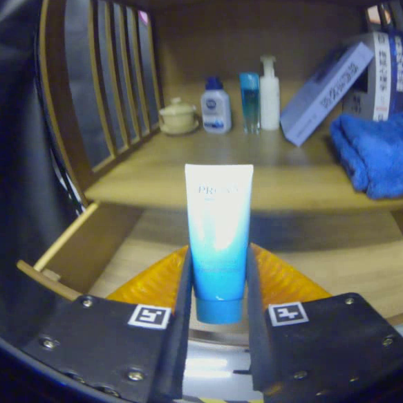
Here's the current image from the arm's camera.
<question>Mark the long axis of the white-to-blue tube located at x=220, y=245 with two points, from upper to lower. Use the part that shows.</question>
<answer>x=219, y=164 and x=220, y=324</answer>
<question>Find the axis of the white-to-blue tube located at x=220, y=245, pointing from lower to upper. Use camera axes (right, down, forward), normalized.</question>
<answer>(-0.01, -0.99, -0.16)</answer>
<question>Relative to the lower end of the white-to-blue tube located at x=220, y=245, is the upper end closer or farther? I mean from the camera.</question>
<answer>closer</answer>
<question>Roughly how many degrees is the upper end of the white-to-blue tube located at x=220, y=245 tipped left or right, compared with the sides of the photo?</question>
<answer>0 degrees</answer>
